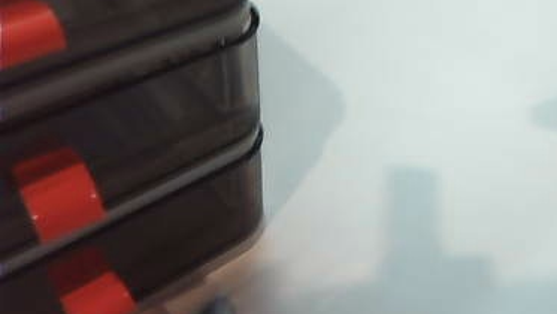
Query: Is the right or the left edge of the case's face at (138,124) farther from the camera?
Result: the right edge
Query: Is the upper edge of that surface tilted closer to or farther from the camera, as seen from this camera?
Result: closer to the camera
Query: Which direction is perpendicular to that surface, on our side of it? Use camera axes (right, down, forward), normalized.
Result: x=0.54, y=0.58, z=-0.61
